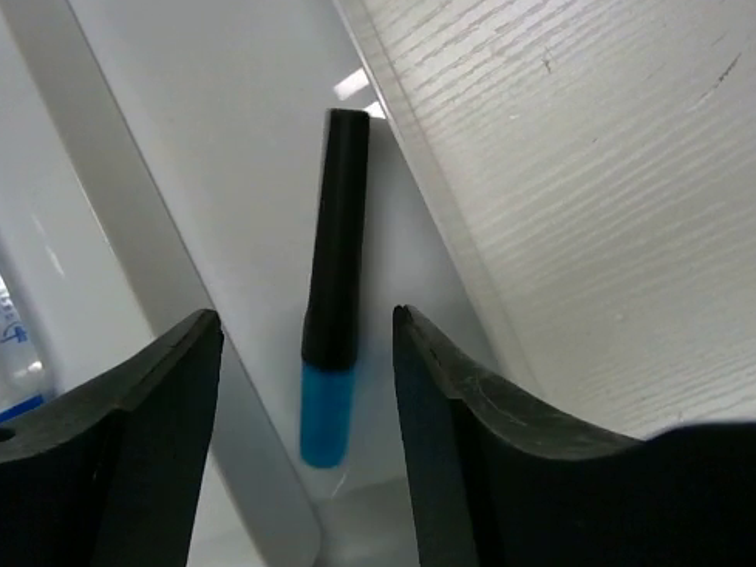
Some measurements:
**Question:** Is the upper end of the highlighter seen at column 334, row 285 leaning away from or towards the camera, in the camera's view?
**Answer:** towards

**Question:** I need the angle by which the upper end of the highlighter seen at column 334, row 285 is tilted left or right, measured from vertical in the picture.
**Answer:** 5 degrees right

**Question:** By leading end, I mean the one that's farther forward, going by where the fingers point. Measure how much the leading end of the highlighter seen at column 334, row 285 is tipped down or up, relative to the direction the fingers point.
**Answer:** 43 degrees up

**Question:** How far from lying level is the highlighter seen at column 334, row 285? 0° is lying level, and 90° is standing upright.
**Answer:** 5 degrees

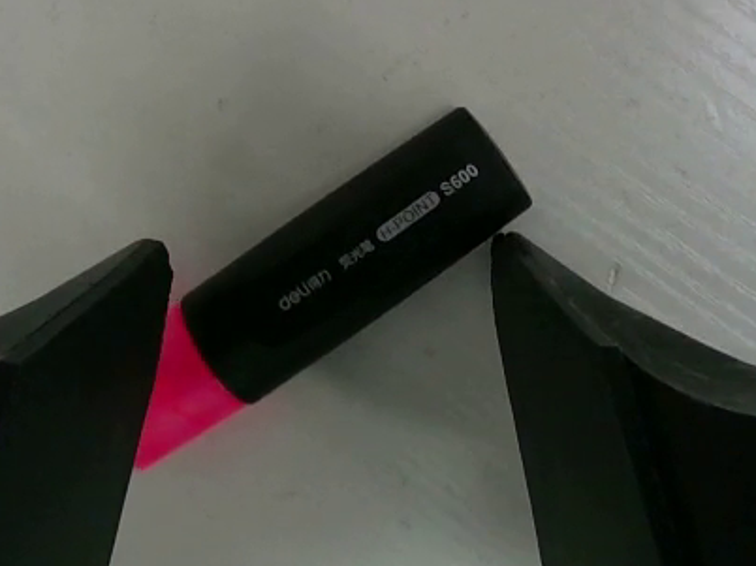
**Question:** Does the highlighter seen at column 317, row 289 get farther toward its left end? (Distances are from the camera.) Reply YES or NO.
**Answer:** YES

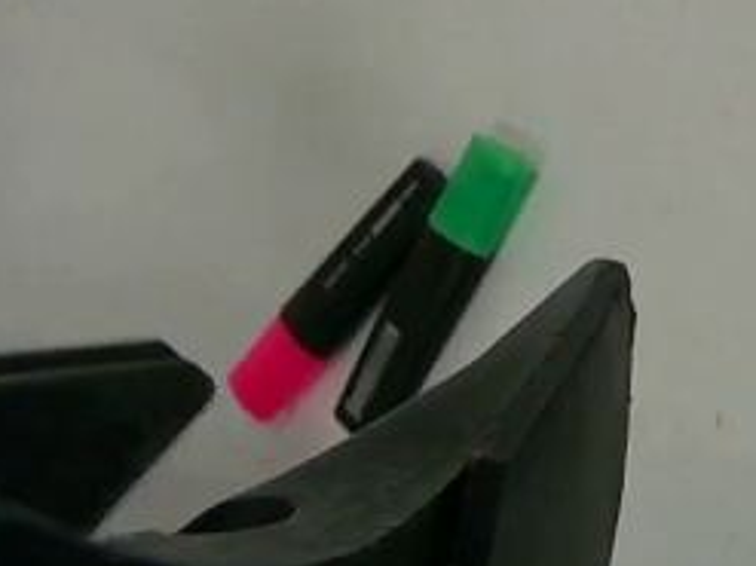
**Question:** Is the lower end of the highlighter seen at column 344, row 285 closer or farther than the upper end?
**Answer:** farther

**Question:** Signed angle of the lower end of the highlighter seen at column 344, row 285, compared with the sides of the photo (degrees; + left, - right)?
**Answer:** 38

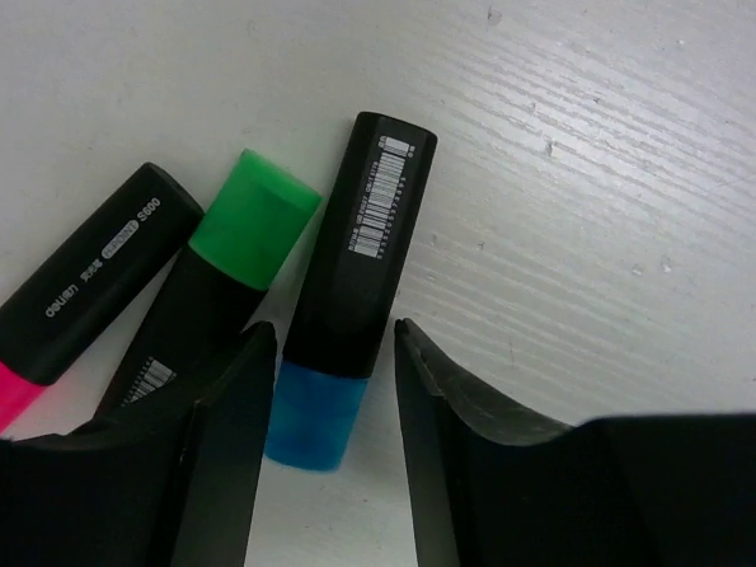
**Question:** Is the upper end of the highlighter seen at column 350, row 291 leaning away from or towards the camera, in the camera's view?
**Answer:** towards

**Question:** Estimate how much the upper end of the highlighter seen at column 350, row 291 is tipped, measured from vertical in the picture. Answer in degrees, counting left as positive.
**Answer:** -18

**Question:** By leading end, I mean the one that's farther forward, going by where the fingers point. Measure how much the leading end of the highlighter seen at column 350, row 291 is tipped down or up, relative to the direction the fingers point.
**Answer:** 45 degrees up

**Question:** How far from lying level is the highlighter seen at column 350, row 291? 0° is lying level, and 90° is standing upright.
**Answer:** 3 degrees

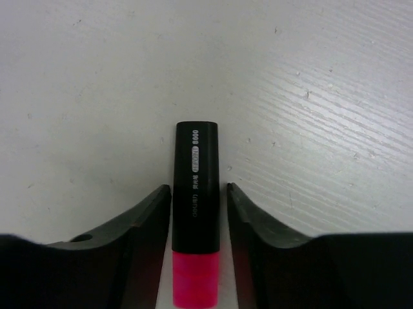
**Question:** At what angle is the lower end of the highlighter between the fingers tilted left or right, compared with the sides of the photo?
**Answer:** 0 degrees

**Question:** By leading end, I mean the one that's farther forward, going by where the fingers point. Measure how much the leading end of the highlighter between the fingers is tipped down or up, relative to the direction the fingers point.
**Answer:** 36 degrees up

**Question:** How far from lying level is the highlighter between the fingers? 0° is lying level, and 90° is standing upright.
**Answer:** 5 degrees

